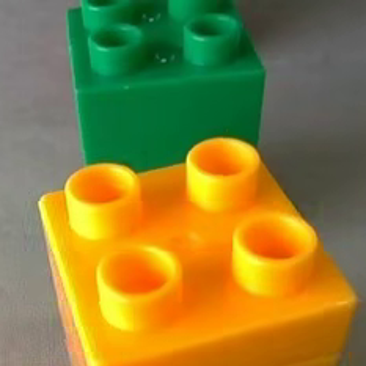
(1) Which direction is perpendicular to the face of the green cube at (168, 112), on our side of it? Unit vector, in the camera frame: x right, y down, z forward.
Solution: [0.14, 0.50, -0.86]
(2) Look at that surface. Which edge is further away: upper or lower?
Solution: the lower edge
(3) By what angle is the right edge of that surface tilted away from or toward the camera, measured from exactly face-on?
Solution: 7 degrees away from the camera
